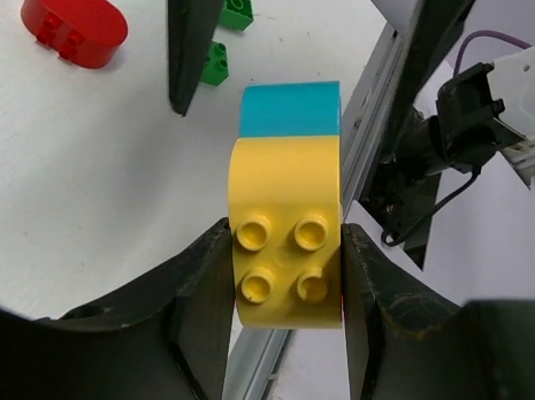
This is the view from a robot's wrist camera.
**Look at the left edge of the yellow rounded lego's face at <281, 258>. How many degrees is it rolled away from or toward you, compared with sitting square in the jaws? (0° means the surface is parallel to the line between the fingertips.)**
Away from me by 2 degrees

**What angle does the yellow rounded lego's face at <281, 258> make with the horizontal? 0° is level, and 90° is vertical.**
56 degrees

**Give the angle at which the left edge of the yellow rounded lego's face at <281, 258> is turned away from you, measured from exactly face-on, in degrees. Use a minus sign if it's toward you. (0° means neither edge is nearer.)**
6

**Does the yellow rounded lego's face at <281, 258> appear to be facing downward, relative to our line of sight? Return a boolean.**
True

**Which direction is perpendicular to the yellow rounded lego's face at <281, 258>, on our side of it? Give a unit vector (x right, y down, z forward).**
x=-0.12, y=0.26, z=-0.96

